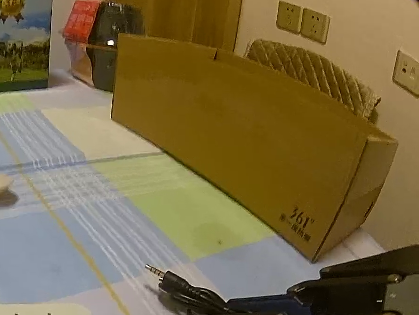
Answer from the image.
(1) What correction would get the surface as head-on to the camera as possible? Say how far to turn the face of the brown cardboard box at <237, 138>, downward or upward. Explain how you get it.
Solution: Normal (right, down, forward): [-0.64, 0.13, -0.76]
Result: turn it up by 6°
